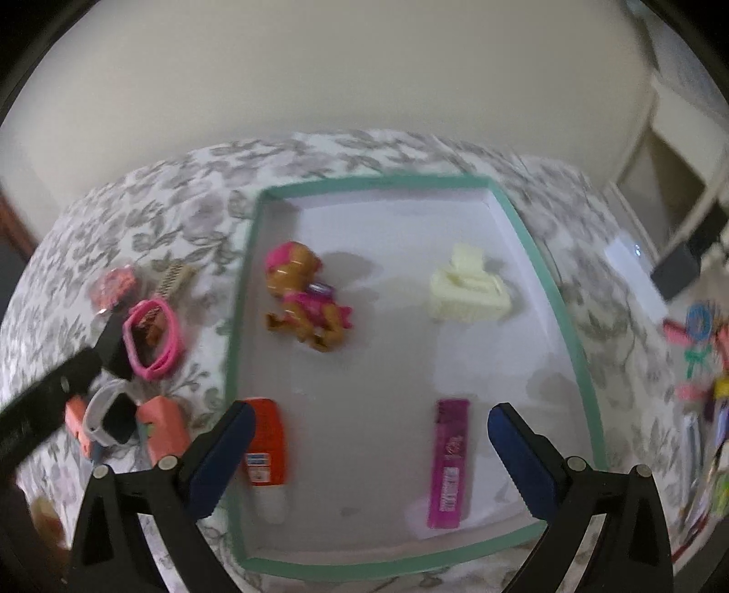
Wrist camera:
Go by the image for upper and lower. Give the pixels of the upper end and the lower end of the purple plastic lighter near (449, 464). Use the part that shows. (452, 399) and (442, 528)
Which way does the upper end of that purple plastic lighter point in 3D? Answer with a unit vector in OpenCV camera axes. [0.12, -0.83, 0.54]
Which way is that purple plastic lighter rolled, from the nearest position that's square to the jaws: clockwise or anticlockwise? clockwise
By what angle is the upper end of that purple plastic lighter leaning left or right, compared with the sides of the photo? right by 4°
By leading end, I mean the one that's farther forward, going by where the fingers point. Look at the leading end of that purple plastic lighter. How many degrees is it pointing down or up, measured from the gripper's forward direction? up by 47°
